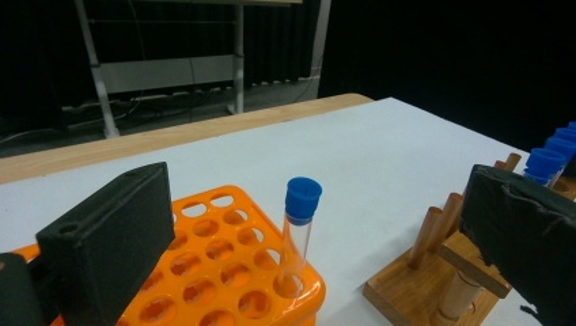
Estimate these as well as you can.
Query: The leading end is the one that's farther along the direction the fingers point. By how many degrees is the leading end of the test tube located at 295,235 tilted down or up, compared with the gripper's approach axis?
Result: Down by 75°.
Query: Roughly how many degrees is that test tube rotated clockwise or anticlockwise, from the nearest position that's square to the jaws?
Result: Clockwise by 5°.
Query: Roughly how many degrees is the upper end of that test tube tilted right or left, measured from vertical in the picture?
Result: Right by 8°.
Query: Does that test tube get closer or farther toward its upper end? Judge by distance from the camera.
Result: Closer.
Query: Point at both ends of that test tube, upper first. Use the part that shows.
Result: 304,177 and 286,297
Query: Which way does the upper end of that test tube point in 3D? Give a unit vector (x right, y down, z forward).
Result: [0.09, -0.84, -0.53]
